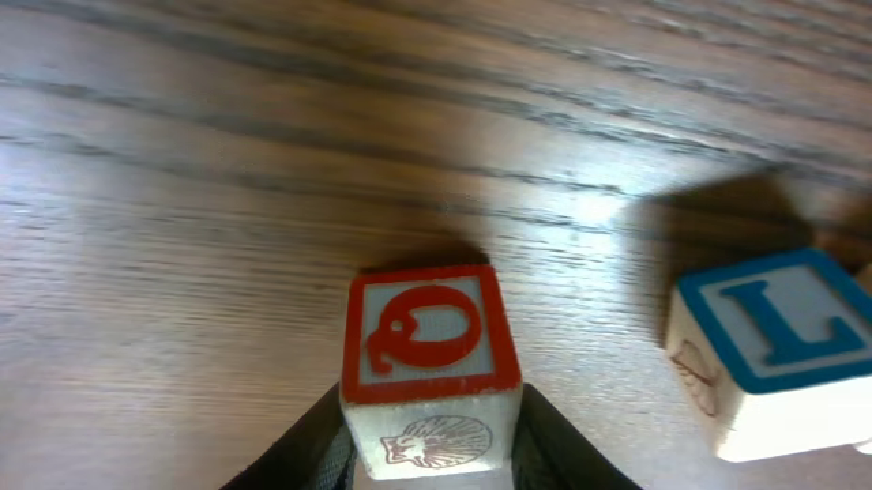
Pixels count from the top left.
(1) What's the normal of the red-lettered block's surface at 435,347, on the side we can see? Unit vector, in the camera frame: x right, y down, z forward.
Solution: [-0.06, -0.64, -0.77]
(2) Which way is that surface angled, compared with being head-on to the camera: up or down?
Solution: Up
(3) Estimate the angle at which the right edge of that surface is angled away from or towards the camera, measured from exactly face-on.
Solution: 4° towards
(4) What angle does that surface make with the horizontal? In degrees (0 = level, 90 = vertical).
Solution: 81°
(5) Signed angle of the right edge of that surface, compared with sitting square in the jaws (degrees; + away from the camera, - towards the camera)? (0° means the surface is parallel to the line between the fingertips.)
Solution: -4
